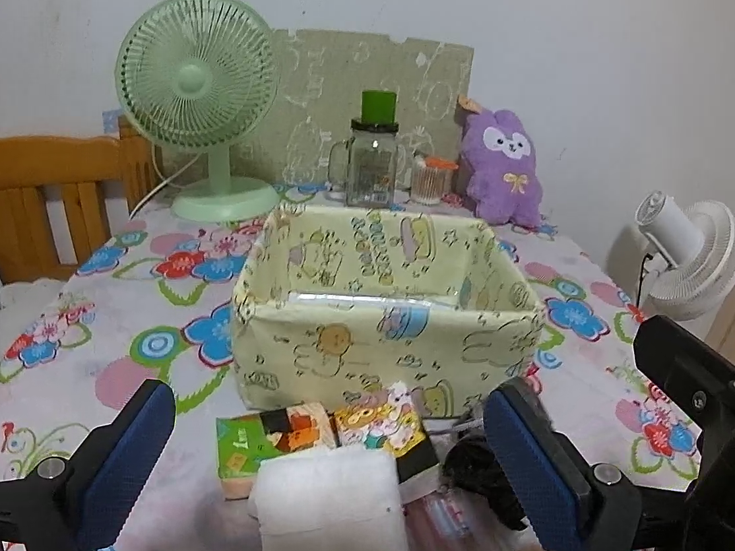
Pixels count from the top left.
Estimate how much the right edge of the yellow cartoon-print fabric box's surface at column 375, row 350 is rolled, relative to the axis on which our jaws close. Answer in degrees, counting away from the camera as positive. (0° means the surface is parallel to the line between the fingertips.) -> -1
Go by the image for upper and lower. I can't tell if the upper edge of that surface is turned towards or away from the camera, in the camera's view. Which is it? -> towards
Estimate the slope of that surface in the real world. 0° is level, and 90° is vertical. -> 89 degrees
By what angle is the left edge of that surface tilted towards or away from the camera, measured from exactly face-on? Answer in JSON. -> {"direction": "towards", "degrees": 6}
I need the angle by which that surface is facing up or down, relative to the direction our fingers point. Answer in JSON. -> {"direction": "down", "degrees": 15}
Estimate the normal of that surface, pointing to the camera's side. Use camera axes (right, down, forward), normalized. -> [0.07, 0.52, -0.85]
